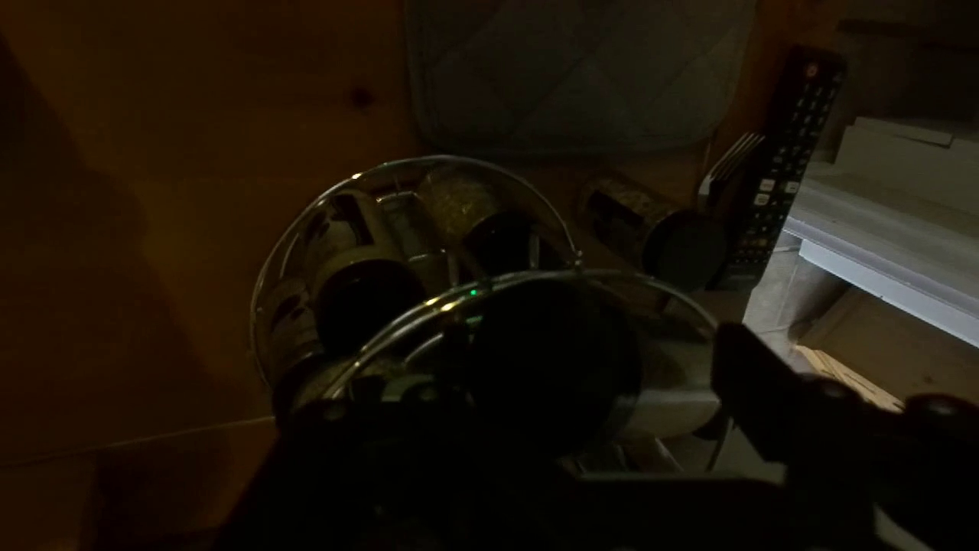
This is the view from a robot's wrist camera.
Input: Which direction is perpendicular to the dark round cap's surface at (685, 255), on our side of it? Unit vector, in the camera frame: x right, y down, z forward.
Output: (0.25, 0.34, -0.91)
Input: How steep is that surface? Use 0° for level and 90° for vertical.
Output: 9°
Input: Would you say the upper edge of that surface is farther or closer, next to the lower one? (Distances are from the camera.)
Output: Closer
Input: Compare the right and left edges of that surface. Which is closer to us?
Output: Left
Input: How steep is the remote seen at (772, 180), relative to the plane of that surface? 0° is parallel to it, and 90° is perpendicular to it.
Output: 6°
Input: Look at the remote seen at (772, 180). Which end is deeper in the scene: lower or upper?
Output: Lower
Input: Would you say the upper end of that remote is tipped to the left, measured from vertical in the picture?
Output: No
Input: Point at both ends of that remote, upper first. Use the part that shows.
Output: (819, 49) and (731, 295)
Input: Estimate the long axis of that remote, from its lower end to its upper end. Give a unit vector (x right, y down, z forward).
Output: (0.14, -0.90, -0.41)
